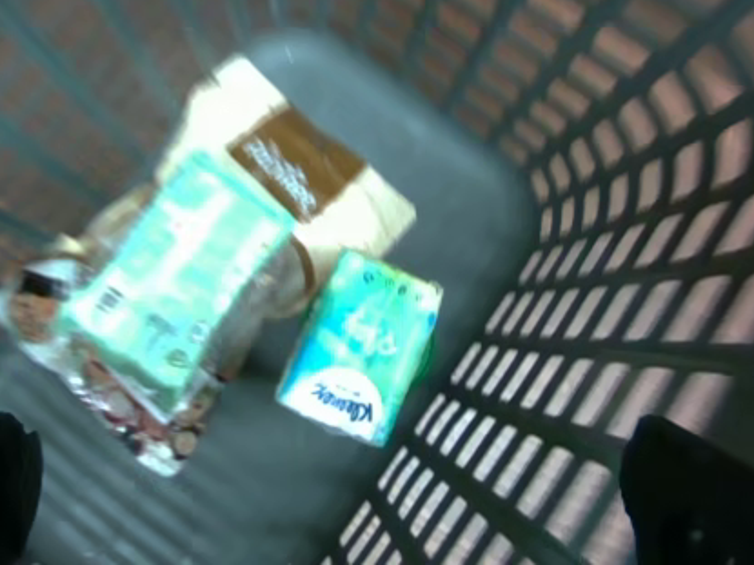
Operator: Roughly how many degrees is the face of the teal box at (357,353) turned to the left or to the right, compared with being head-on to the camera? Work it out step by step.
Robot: Normal (right, down, forward): [0.12, -0.10, -0.99]
Result: To the right by 5°
